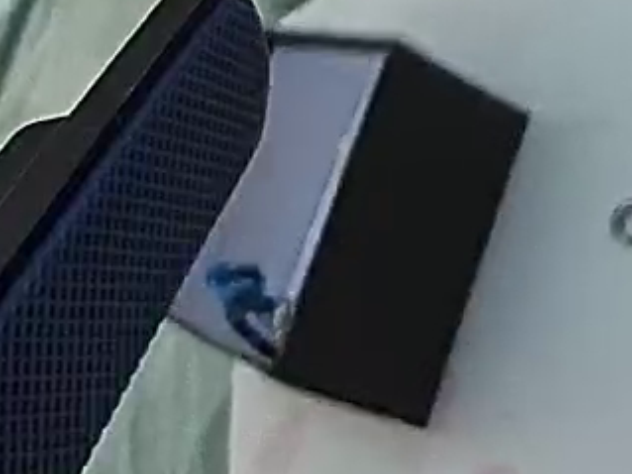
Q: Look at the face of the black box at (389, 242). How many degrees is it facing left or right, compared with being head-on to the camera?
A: right by 35 degrees
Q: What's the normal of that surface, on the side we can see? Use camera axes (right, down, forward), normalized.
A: x=0.52, y=0.15, z=-0.84
